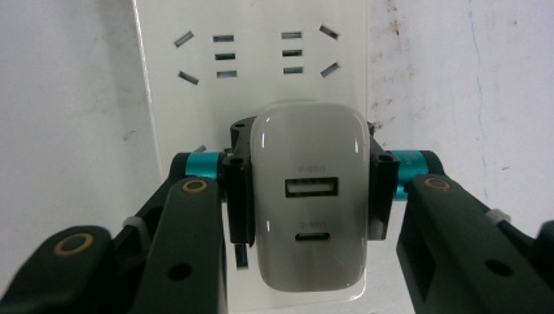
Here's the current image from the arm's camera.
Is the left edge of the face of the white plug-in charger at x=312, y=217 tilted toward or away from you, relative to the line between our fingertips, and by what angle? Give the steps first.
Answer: Normal (right, down, forward): x=-0.01, y=0.23, z=-0.97
Line between the fingertips: x=1.00, y=0.01, z=0.01
Result: away from me by 1 degree
